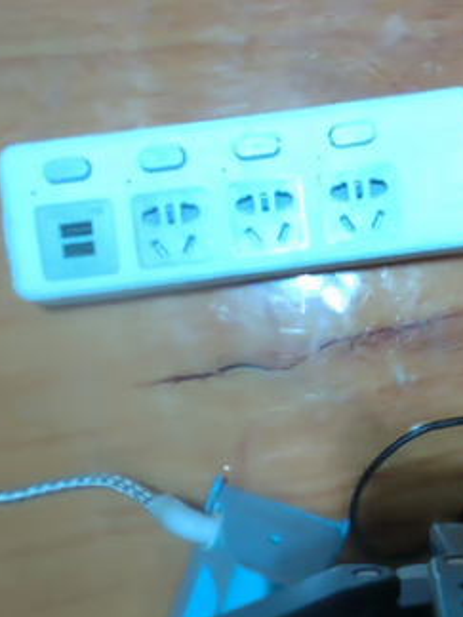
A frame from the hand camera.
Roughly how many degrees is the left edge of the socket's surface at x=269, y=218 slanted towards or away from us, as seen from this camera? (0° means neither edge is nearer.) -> 5 degrees away
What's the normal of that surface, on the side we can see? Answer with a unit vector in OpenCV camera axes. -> (-0.13, -0.03, -0.99)
